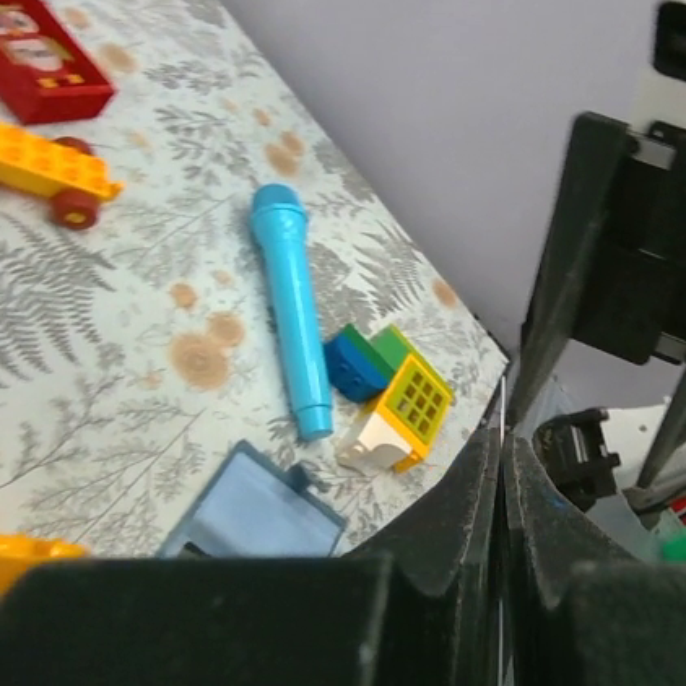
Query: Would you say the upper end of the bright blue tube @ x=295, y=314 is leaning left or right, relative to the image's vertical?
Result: Left
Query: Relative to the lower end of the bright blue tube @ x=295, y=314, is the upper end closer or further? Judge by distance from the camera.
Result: Further
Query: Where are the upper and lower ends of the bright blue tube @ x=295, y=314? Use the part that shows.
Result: x=273, y=184 and x=317, y=439
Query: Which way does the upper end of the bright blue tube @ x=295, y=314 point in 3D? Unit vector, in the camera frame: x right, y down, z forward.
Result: [-0.17, -0.90, 0.40]
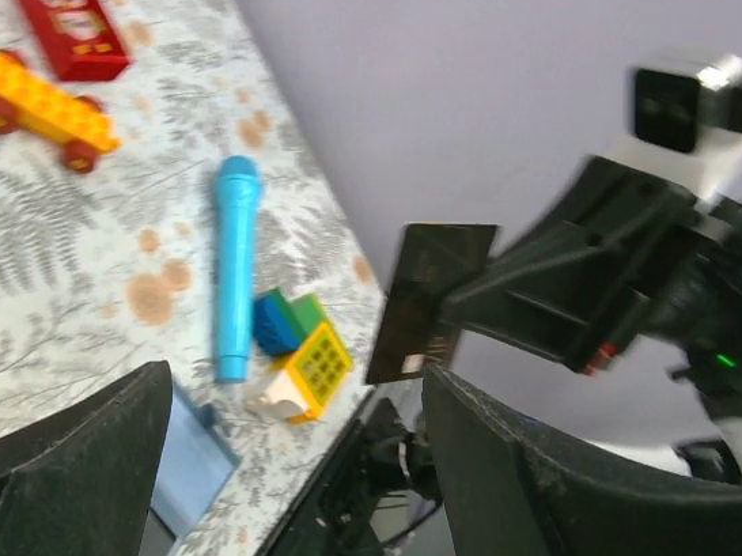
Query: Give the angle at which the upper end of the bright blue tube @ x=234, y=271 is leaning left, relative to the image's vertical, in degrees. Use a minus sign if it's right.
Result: -1
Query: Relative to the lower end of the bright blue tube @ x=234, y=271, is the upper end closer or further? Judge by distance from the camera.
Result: Further
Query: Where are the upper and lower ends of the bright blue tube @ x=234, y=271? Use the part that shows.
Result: x=236, y=156 and x=233, y=382
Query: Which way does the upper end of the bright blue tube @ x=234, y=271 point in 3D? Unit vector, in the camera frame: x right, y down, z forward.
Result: [-0.08, -0.92, 0.38]
